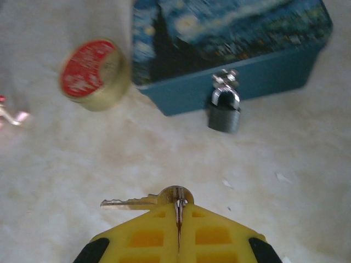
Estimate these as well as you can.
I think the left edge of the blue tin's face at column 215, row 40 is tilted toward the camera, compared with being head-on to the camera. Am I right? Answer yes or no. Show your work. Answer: Normal (right, down, forward): [-0.31, -0.33, -0.89]
Result: No.
